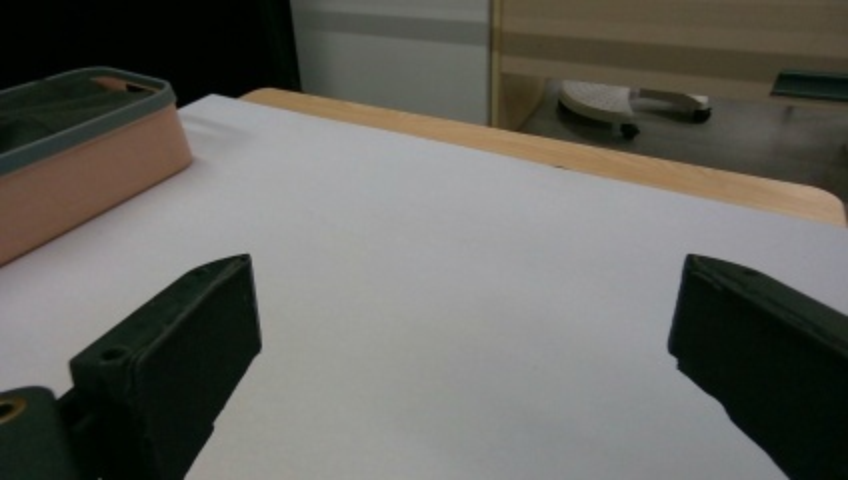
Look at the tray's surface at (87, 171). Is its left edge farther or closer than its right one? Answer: closer
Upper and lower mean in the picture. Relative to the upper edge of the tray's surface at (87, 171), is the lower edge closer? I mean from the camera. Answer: no
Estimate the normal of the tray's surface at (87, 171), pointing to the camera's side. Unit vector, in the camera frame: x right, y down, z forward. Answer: x=0.86, y=0.38, z=-0.35
